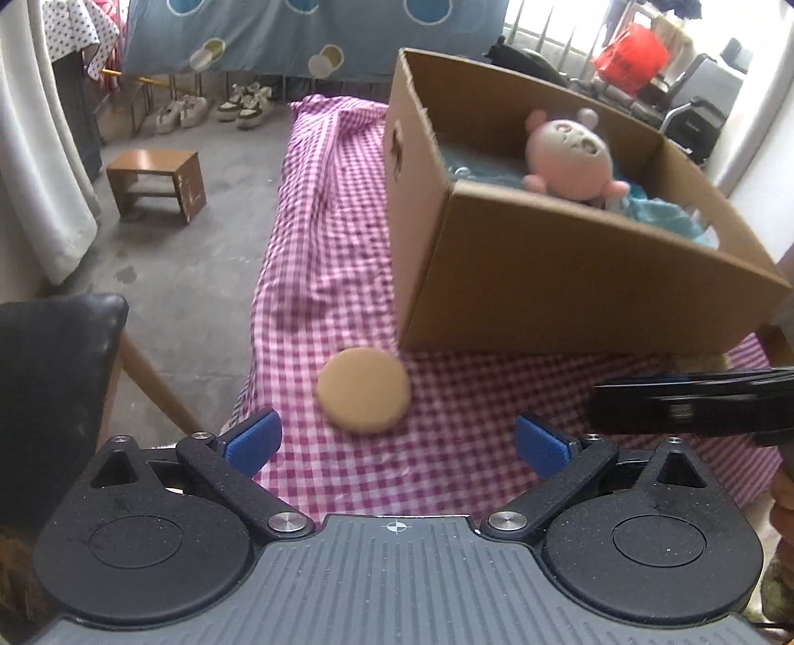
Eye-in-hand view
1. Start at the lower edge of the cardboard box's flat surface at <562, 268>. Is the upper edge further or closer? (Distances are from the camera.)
closer
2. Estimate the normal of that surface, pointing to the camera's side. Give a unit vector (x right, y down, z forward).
[0.05, 0.82, -0.57]
